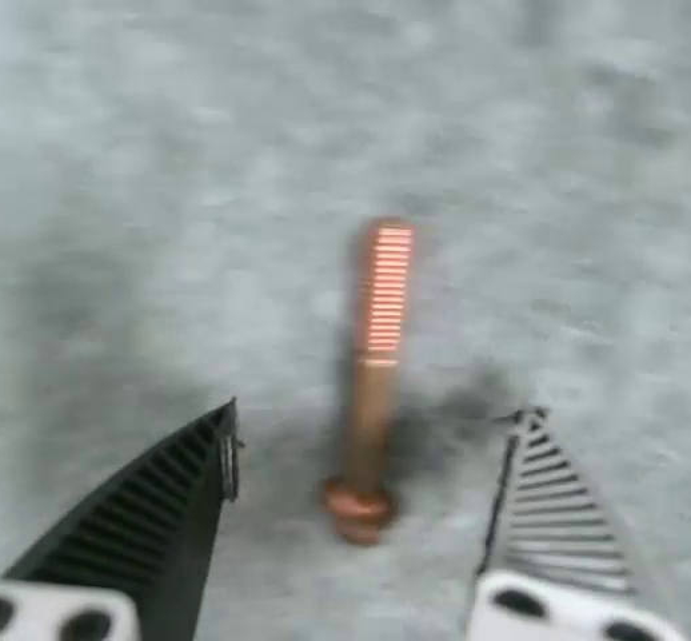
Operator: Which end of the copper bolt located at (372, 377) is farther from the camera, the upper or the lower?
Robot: The lower end.
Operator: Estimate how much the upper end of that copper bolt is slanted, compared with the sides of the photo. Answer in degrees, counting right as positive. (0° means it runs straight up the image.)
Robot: 6
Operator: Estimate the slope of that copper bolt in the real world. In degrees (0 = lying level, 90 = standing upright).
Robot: 4°.
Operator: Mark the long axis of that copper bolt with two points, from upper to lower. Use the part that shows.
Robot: (390, 219) and (354, 543)
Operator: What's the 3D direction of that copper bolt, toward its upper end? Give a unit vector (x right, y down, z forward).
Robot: (0.09, -0.95, -0.29)
